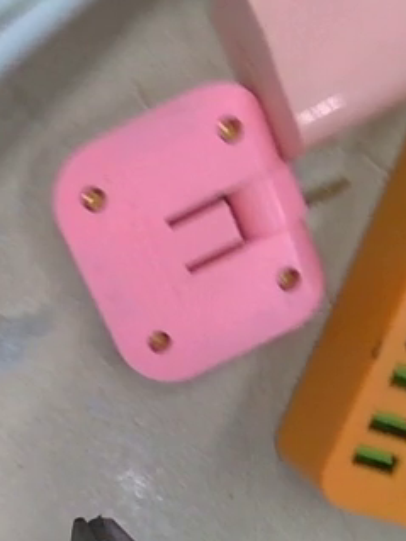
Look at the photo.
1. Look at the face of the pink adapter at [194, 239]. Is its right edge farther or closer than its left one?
Farther
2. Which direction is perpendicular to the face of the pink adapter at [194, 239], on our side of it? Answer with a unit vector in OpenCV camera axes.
x=0.24, y=0.13, z=-0.96
